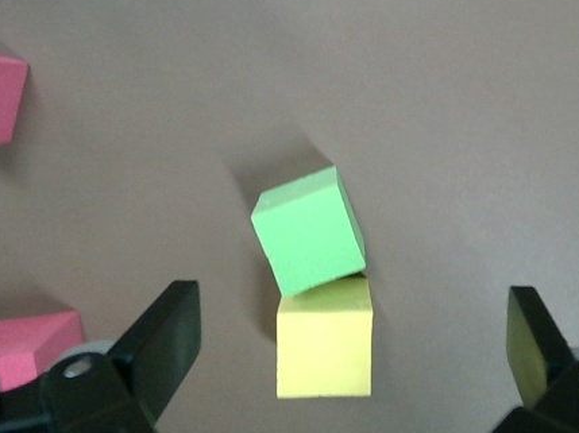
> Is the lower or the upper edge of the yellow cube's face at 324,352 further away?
Lower
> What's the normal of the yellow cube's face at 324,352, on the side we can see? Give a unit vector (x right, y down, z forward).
(-0.11, 0.27, -0.96)
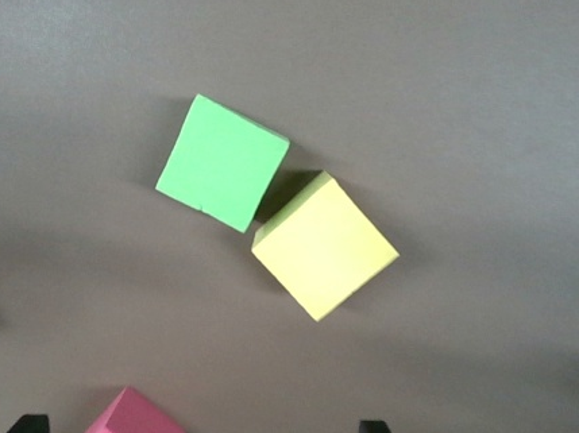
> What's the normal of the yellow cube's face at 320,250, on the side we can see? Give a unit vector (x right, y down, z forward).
(0.01, 0.18, -0.98)
